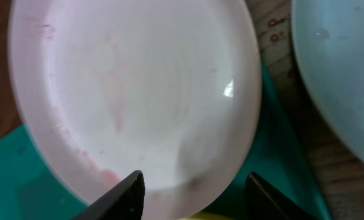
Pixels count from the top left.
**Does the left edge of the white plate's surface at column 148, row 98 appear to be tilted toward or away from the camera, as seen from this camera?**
away

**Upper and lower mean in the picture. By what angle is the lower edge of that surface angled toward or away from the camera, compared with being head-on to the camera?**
7° away

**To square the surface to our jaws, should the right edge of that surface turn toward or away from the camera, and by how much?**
turn it 20° away from the camera

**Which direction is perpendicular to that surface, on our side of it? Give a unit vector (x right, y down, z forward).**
x=-0.40, y=0.15, z=-0.91

